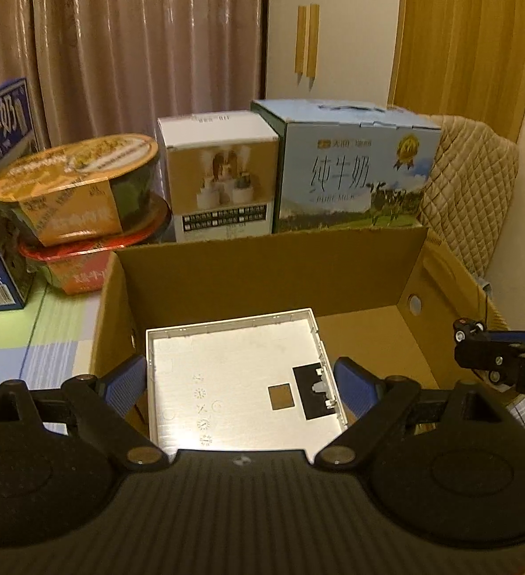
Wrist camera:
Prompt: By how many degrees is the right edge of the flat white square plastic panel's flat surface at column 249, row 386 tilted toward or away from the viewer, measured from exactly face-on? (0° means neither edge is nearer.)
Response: 2° toward the viewer

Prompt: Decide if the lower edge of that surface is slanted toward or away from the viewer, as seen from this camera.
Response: toward the viewer

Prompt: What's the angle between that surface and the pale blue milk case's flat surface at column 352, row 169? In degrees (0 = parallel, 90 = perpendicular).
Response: 82°

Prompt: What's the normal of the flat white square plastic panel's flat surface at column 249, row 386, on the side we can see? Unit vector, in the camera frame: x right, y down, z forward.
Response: (-0.01, -0.59, -0.81)

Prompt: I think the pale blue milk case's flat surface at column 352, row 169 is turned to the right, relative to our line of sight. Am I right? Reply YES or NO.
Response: YES

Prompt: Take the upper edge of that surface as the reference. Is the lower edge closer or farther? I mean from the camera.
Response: farther

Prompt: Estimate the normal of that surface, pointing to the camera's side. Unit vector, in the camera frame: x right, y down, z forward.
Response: (0.35, 0.67, -0.66)

